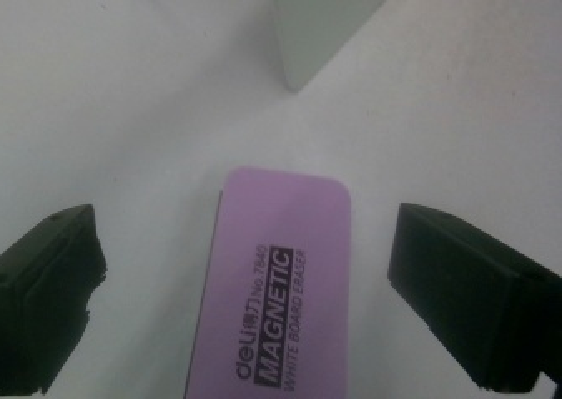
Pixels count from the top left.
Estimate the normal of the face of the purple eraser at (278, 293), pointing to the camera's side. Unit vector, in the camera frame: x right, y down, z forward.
[0.14, -0.44, -0.89]

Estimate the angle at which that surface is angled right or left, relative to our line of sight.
Right by 8 degrees.

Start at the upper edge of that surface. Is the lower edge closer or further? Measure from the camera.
Closer.

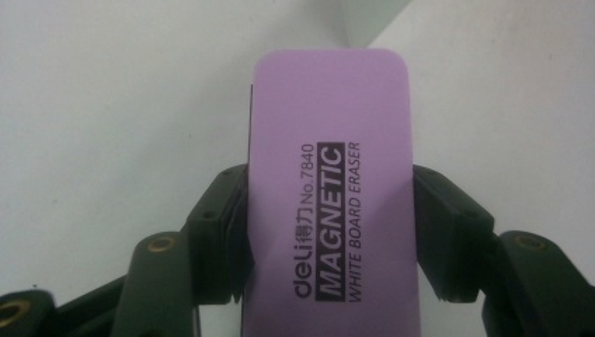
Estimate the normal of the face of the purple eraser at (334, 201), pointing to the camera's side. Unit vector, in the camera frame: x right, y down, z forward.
[-0.02, -0.14, -0.99]

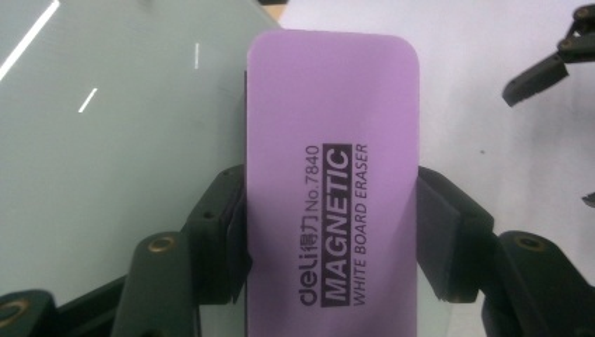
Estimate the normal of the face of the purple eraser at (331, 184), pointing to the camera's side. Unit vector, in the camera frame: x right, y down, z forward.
[0.08, -0.02, -1.00]

